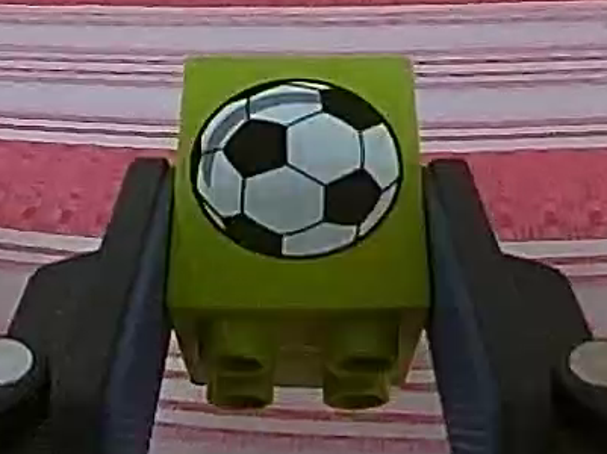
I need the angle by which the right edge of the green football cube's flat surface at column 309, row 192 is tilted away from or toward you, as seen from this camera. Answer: 1° toward
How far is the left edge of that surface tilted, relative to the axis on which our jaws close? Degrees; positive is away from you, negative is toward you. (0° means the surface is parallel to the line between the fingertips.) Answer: 2
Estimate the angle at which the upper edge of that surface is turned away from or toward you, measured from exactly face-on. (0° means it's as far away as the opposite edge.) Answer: 28° away
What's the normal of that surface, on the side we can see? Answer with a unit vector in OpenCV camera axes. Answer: x=-0.02, y=-0.43, z=-0.90
